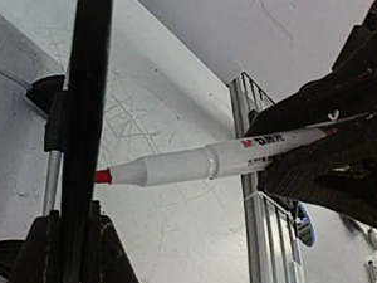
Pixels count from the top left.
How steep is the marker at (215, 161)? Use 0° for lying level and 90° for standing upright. 33 deg.
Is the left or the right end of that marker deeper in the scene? Right.
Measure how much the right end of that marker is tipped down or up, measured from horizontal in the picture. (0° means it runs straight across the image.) Up by 12 deg.
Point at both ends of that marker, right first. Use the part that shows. (332, 130) and (95, 182)
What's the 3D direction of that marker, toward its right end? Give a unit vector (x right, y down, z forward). x=0.88, y=-0.15, z=0.44
